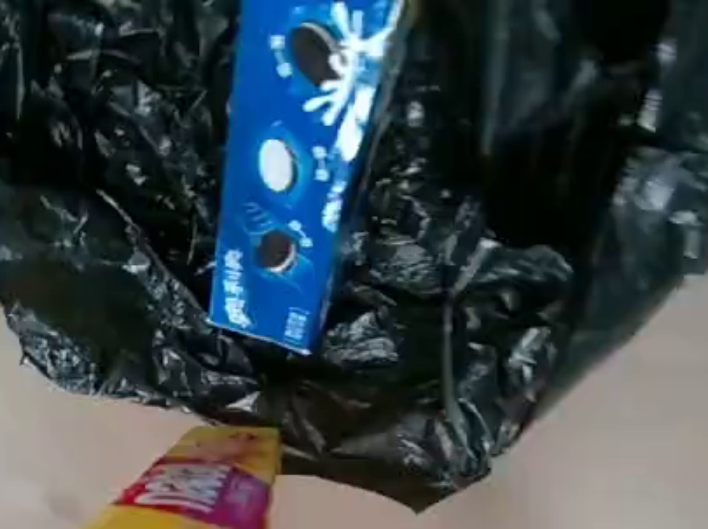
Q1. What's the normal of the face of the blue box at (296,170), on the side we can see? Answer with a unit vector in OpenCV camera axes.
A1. x=-0.23, y=0.57, z=-0.79

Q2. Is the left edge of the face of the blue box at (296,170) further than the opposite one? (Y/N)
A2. Y

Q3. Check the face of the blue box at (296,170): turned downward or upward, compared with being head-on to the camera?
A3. Down

